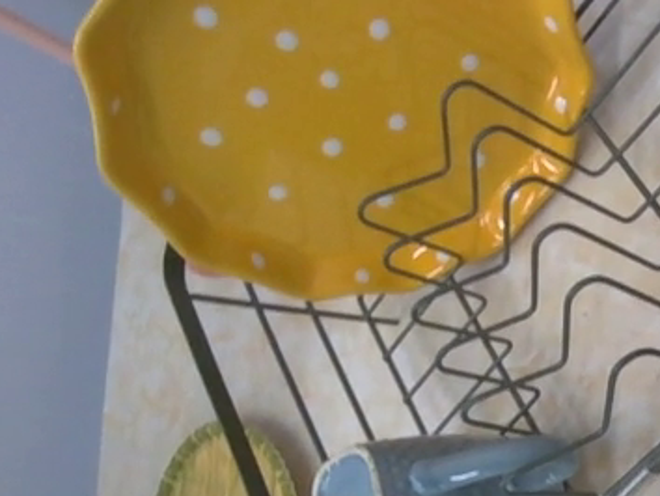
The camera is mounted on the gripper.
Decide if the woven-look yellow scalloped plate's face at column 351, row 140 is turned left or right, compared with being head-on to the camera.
Right

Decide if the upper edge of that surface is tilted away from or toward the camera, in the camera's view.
Toward

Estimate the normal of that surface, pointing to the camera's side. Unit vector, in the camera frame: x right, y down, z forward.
[0.20, 0.58, -0.79]

